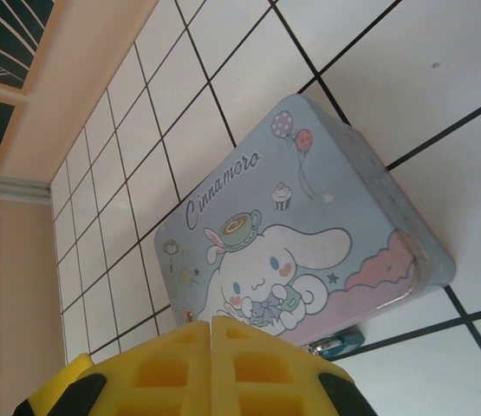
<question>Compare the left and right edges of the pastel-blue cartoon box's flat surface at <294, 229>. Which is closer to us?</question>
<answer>the right edge</answer>
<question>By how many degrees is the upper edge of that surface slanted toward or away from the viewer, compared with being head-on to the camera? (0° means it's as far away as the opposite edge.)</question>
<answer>3 degrees away from the viewer</answer>
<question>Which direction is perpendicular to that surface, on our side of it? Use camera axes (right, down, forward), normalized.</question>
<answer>(-0.67, -0.09, -0.74)</answer>
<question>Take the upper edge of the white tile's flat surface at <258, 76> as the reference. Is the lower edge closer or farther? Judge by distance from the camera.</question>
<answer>closer</answer>
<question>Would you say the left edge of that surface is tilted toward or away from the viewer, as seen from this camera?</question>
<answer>away from the viewer</answer>
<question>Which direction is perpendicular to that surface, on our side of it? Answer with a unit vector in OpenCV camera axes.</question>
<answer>(-0.67, -0.11, -0.73)</answer>
